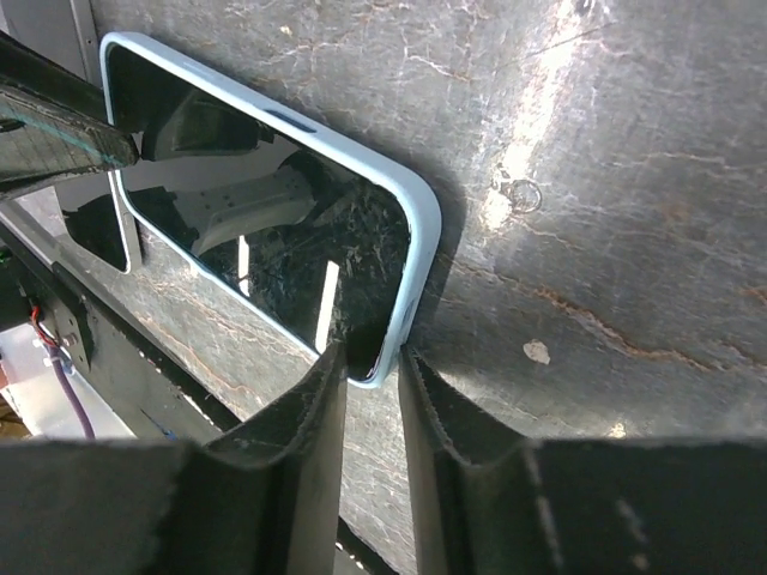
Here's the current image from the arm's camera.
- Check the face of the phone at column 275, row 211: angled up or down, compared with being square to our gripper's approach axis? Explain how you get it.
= Normal (right, down, forward): x=-0.61, y=0.37, z=-0.70
Fingers: x=-0.01, y=-0.76, z=0.65
Result: Up.
